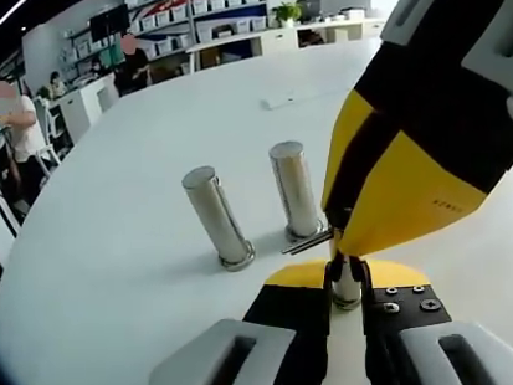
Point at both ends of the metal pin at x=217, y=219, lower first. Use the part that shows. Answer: x=244, y=267 and x=193, y=169
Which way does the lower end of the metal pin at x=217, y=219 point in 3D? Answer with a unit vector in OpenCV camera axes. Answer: (0.28, 0.77, 0.58)
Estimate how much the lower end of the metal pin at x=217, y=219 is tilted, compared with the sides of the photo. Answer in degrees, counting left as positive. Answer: -28
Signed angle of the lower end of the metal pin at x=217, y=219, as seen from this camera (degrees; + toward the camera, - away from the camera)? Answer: -39
